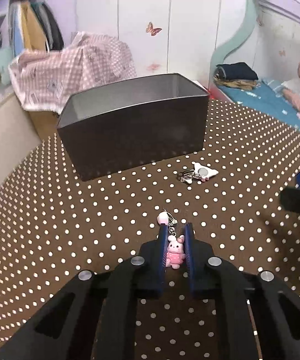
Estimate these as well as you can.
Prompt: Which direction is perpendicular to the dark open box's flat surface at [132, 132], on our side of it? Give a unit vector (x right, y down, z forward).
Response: x=0.26, y=0.72, z=-0.64

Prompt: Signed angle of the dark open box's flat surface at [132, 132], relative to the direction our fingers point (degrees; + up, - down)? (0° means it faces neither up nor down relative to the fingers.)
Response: -37

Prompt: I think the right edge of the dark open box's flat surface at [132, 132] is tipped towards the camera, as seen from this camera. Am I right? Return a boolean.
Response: false

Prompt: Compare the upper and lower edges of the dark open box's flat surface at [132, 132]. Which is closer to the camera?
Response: upper

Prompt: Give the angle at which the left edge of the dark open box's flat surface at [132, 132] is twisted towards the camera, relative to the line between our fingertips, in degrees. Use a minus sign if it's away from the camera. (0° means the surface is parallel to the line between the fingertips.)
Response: 21

